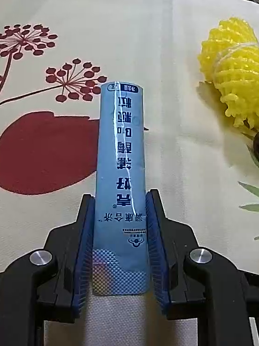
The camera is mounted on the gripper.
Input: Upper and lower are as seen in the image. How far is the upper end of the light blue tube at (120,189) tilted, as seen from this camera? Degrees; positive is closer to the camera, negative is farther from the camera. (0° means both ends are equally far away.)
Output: -2
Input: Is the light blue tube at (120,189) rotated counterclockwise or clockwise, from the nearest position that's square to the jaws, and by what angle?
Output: 1° CW.
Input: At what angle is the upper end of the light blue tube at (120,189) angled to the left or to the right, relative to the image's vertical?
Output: 1° right.
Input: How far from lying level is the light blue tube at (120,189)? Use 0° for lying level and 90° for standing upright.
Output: 26°.
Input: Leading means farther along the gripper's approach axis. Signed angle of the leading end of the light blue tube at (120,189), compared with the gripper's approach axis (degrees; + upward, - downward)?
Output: 61
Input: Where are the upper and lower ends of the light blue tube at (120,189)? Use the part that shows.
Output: (122,82) and (118,295)
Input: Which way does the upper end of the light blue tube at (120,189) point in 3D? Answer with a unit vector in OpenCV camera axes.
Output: x=0.01, y=-1.00, z=0.09
